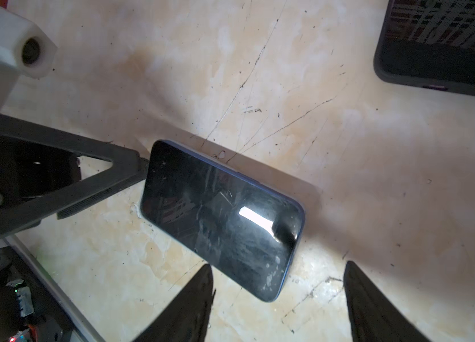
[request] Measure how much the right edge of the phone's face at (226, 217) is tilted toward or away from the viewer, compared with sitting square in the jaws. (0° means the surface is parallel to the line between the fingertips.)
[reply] toward the viewer by 21°
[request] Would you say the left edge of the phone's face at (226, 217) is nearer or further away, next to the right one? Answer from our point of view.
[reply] further away
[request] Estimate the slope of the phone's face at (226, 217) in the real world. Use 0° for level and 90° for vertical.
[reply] 2°
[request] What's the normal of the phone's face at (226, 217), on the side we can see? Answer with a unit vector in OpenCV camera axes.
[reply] (-0.52, 0.05, -0.85)
